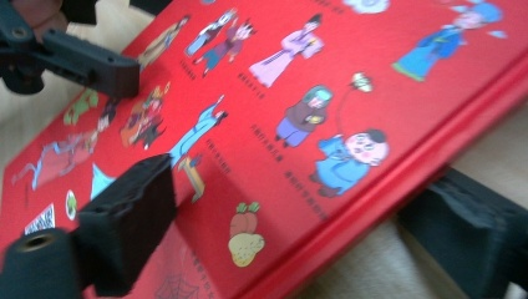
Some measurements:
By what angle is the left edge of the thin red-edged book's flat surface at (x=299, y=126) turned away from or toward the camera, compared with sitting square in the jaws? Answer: Away by 26°
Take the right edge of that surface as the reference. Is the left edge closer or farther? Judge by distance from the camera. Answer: Farther
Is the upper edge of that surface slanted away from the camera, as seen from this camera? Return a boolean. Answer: True
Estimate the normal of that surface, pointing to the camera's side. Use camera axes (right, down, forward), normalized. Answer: (-0.43, -0.41, -0.81)
